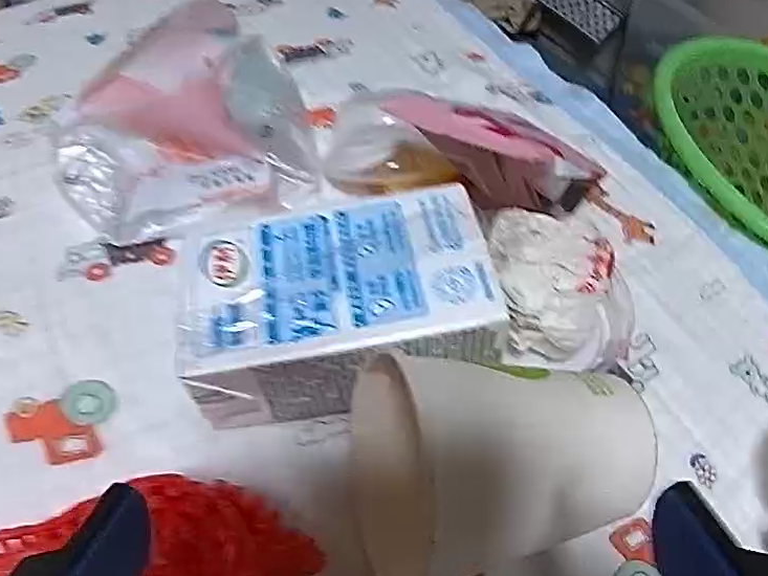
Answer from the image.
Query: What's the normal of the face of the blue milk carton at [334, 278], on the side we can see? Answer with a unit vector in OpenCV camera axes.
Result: [-0.07, -0.61, -0.79]
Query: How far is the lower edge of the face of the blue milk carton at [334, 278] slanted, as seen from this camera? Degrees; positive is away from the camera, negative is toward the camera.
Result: -39
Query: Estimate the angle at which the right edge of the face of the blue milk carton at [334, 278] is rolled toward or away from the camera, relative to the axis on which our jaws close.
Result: 4° toward
